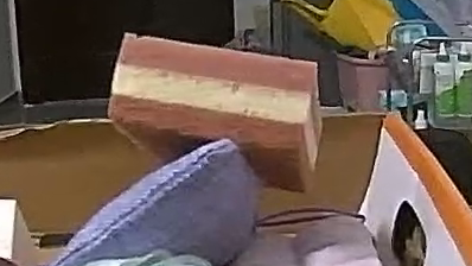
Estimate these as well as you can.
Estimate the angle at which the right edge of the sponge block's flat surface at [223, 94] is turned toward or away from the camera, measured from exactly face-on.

8° toward the camera

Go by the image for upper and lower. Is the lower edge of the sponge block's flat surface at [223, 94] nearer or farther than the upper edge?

Nearer

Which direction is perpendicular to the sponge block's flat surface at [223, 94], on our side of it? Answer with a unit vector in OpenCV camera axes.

[-0.12, -0.20, -0.97]

